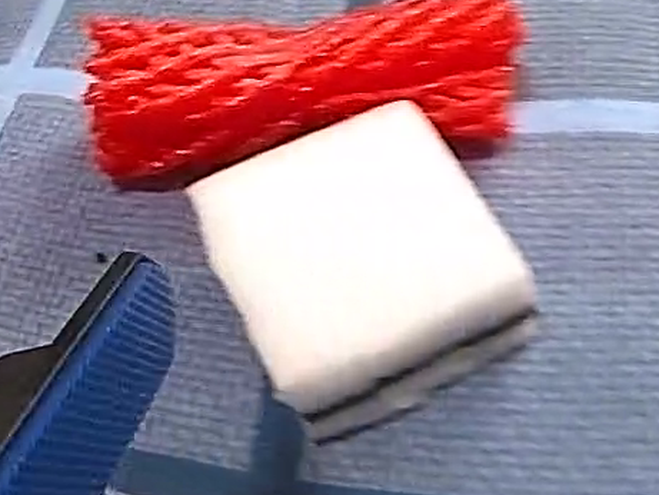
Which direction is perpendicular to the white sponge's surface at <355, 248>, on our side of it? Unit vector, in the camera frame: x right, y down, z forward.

(-0.21, -0.50, -0.84)

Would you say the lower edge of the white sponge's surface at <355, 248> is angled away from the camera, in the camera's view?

No.

